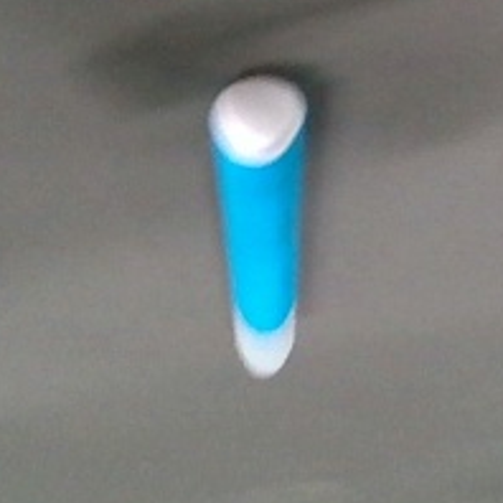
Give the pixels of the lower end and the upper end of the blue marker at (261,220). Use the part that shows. (268,377) and (255,74)
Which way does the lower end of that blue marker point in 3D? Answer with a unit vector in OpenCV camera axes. [0.03, 0.38, 0.92]
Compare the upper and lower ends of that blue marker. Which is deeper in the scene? Lower
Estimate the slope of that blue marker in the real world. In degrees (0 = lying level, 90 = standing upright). 1 degree
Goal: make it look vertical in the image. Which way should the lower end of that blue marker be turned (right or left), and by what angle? Turn it 2 degrees left
